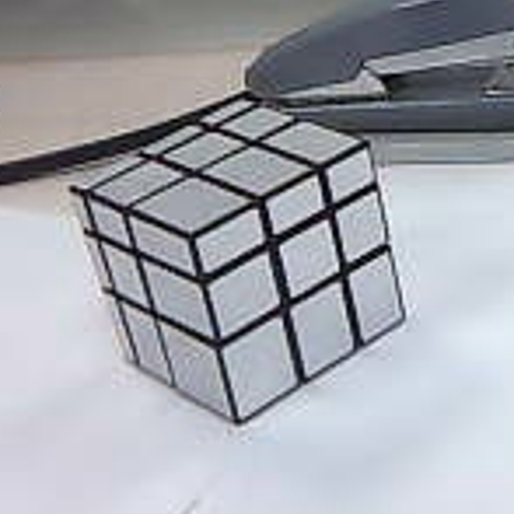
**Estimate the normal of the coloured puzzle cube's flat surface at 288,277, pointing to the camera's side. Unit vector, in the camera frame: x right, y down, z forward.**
[0.56, 0.27, -0.78]

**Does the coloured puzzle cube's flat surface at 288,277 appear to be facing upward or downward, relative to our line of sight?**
down

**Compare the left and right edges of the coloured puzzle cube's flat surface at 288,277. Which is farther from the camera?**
right

